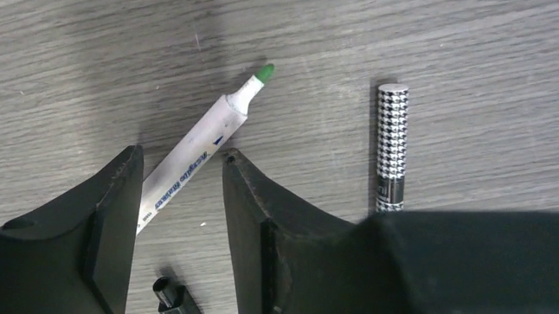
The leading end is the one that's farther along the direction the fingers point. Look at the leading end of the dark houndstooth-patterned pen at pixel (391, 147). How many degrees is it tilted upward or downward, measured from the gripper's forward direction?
57 degrees up
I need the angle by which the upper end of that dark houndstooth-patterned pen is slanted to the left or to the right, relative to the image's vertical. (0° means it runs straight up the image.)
1 degree right
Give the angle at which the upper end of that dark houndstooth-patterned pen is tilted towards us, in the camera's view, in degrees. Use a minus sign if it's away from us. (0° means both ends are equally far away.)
25
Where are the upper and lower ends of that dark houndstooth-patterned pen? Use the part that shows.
(392, 83) and (389, 213)
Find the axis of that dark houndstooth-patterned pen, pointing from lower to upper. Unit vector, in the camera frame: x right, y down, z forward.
(-0.06, -0.90, -0.43)
